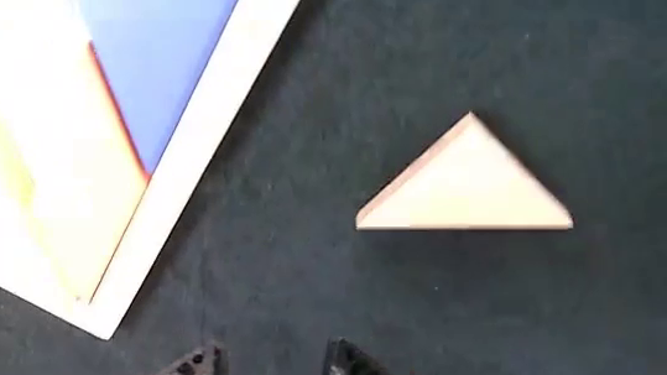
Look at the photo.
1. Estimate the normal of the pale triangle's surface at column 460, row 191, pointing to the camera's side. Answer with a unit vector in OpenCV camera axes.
x=-0.04, y=0.48, z=-0.88
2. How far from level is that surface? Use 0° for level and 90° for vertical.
2 deg
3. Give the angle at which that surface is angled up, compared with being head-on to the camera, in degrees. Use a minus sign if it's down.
-29
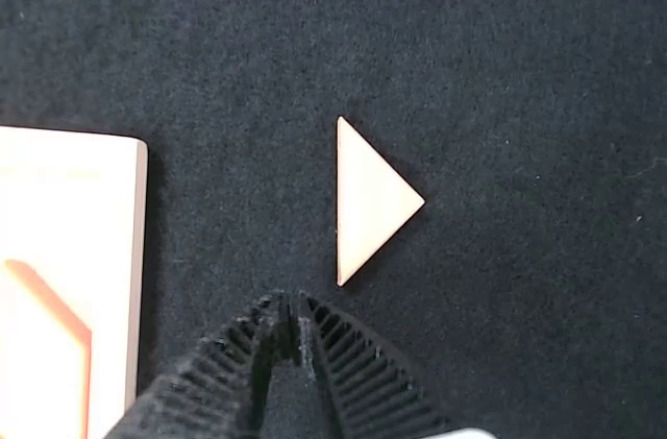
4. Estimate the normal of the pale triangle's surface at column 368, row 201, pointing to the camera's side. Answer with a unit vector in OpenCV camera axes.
x=0.03, y=-0.04, z=-1.00
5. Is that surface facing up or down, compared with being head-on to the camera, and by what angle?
up by 5 deg
